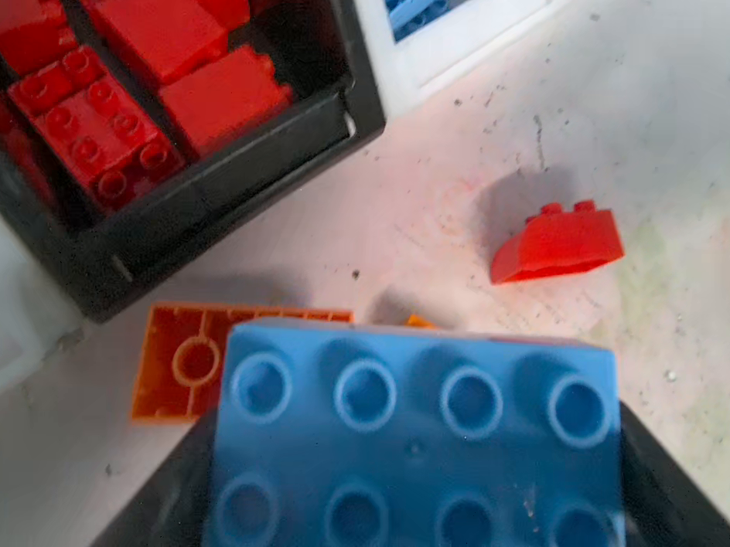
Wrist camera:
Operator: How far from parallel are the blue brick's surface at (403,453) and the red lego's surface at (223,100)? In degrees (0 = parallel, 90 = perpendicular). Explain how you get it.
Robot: Normal (right, down, forward): (-0.06, -0.02, -1.00)
Other normal: (0.12, -0.20, -0.97)
Result: 15 deg
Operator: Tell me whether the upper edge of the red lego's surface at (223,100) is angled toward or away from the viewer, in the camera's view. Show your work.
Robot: Normal (right, down, forward): (0.12, -0.20, -0.97)
Result: Away
